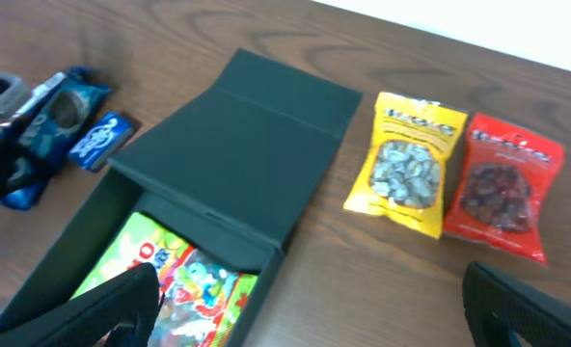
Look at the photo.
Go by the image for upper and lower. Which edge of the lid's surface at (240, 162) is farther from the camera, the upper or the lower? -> Upper
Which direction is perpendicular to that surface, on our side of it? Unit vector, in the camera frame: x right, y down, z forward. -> [0.15, -0.70, -0.70]
